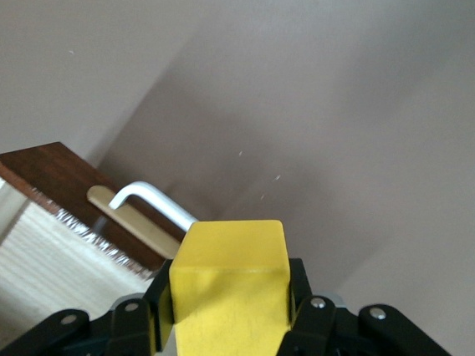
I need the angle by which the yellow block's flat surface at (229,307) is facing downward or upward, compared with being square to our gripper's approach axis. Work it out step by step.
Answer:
Normal (right, down, forward): [-0.07, 0.24, -0.97]
Fingers: [0.04, -0.18, 0.98]
Result: 3° down
